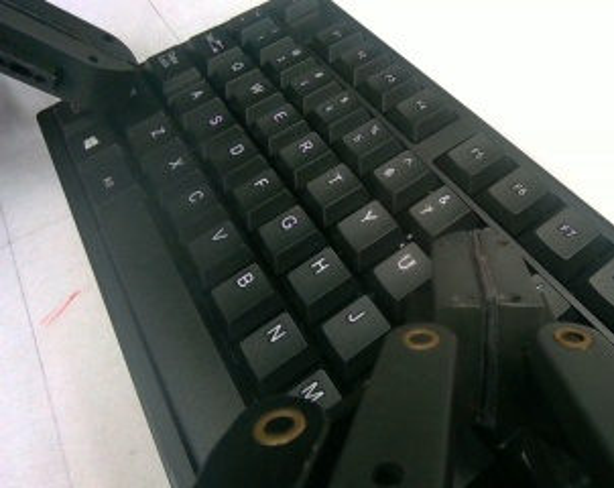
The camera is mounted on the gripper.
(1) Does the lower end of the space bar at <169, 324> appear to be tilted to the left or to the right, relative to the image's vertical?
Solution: To the right.
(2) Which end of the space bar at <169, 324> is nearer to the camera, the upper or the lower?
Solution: The lower end.
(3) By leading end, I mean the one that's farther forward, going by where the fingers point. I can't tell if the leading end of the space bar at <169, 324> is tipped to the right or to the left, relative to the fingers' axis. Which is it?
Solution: To the left.
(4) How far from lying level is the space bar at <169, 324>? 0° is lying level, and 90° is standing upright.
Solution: 1 degree.
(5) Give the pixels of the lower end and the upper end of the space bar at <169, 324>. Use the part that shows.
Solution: <225, 451> and <112, 192>
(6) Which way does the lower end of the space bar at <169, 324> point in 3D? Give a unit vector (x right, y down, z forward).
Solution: [0.45, 0.66, -0.60]
